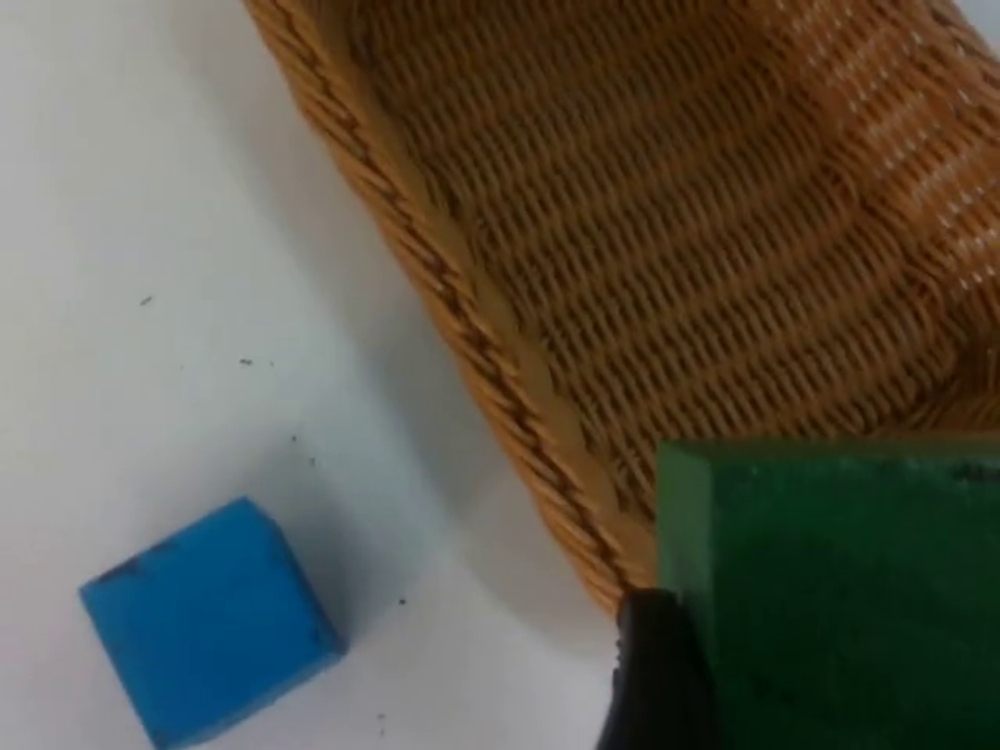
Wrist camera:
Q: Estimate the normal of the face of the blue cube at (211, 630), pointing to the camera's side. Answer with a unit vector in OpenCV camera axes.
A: x=0.04, y=-0.30, z=-0.95
